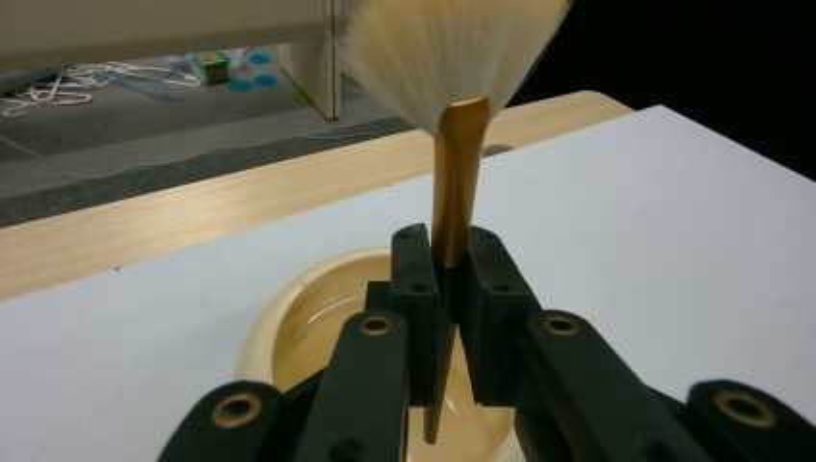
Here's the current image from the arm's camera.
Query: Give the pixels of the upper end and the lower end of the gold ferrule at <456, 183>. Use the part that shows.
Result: <464, 95> and <449, 267>
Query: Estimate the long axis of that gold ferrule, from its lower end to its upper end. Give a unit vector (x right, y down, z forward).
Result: [0.01, -0.82, -0.58]
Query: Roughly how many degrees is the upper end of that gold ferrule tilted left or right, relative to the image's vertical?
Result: 5° right
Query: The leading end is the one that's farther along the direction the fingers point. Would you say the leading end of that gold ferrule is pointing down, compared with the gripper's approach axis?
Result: yes
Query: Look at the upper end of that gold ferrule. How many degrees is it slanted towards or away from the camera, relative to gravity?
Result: 7° away from the camera
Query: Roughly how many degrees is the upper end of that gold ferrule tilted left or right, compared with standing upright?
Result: 7° left
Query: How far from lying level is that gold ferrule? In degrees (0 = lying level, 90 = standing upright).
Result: 80°
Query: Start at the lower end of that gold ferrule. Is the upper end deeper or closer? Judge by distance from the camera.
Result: closer
